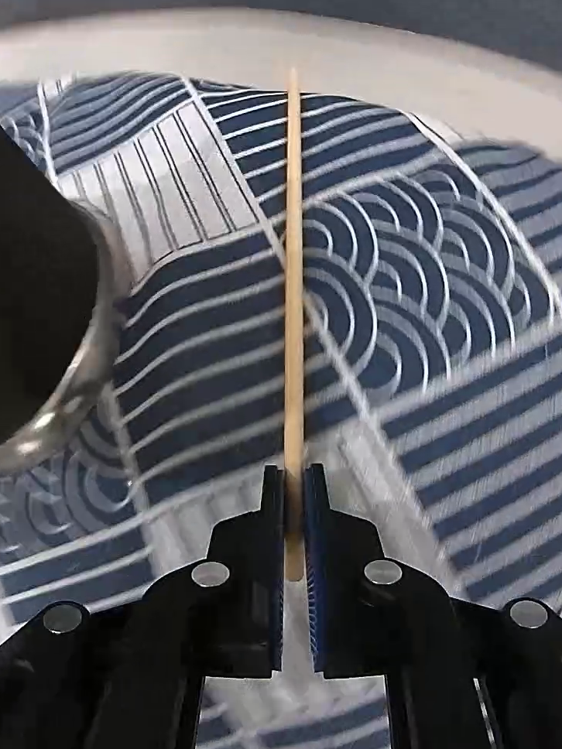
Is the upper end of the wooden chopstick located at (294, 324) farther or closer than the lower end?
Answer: Farther.
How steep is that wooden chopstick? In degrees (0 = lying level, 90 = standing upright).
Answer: 0 deg.
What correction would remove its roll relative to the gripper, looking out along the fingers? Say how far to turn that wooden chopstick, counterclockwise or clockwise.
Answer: 0 deg.
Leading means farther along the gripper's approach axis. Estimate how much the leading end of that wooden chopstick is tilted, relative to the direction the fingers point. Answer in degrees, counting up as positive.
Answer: 57
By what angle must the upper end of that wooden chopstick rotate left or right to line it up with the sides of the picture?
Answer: 0 deg.
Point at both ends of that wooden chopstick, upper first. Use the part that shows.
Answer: (292, 68) and (293, 581)
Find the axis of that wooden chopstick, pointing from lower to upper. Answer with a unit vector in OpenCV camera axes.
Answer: [0.01, -0.96, 0.28]
